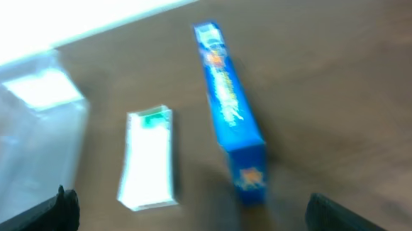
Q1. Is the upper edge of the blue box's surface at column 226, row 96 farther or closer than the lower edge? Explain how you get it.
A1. Normal (right, down, forward): (-0.22, -0.65, -0.73)
Result: farther

